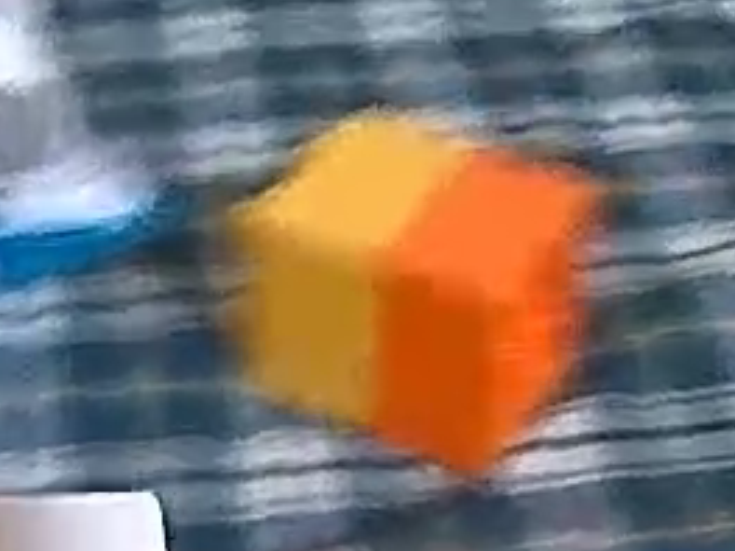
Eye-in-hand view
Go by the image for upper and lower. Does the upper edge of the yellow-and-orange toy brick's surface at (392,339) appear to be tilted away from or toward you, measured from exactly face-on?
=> Toward me.
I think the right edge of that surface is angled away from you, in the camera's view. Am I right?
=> Nope.
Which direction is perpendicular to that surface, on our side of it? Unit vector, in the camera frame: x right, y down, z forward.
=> x=-0.45, y=0.51, z=-0.74
